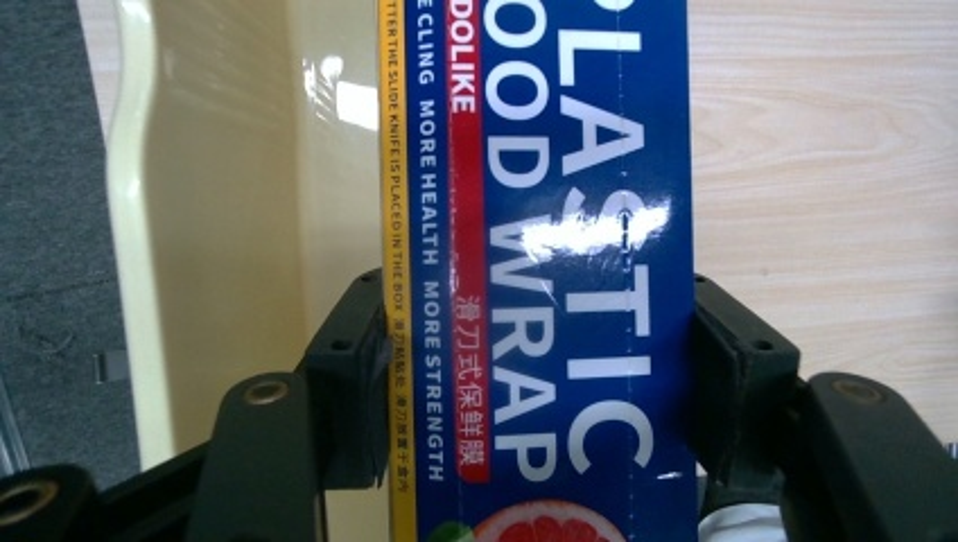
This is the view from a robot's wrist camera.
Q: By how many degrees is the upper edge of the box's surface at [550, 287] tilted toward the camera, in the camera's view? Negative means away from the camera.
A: 3
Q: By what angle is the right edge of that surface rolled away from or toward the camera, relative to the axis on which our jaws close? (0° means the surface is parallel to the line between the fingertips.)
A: away by 3°
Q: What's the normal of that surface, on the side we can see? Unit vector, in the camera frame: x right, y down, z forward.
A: (0.05, 0.01, -1.00)
